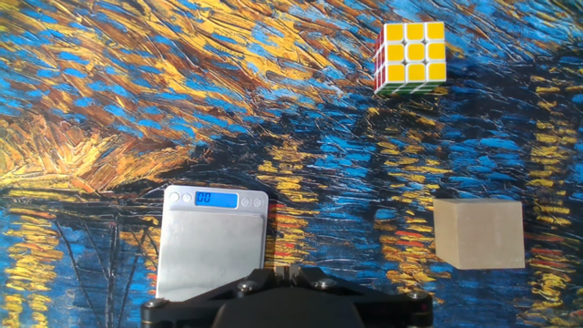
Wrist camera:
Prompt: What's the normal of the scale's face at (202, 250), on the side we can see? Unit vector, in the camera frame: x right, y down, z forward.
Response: (-0.02, -0.07, -1.00)

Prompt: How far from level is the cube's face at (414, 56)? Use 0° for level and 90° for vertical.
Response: 1°.

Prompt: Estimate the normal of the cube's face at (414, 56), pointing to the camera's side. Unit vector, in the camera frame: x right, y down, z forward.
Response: (-0.03, -0.03, -1.00)

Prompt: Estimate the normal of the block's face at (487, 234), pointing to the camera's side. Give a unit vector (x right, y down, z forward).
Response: (-0.01, 0.00, -1.00)

